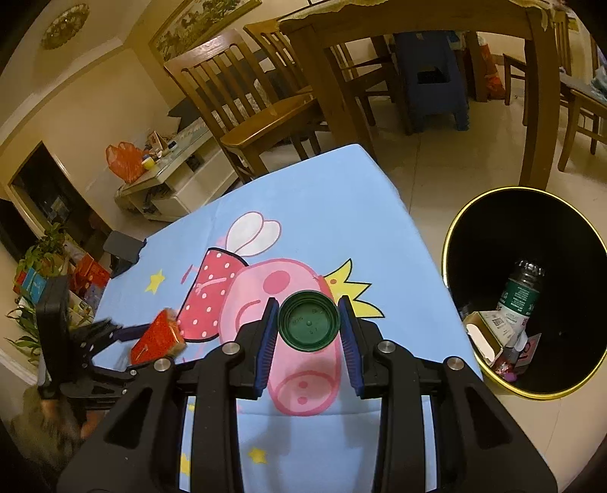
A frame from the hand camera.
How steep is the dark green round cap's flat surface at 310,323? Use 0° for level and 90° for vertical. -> 27°
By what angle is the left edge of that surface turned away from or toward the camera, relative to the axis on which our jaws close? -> 2° away
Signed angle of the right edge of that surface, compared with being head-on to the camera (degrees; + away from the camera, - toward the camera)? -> -1
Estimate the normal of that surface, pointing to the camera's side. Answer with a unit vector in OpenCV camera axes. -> x=-0.04, y=-0.43, z=-0.90
